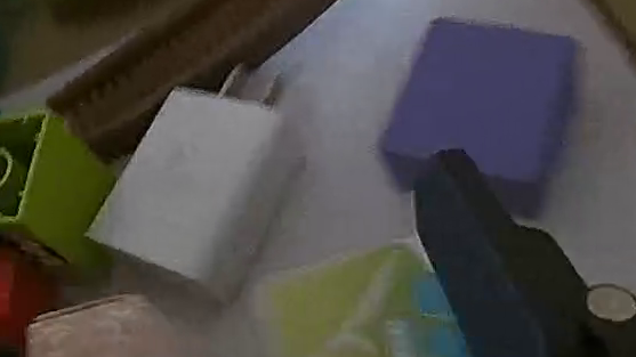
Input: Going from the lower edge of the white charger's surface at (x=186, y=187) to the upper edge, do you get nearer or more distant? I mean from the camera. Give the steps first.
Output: Normal (right, down, forward): (-0.23, -0.46, -0.86)
Result: more distant
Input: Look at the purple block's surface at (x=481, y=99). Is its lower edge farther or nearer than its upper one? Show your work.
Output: Normal (right, down, forward): (-0.28, -0.40, -0.87)
Result: nearer
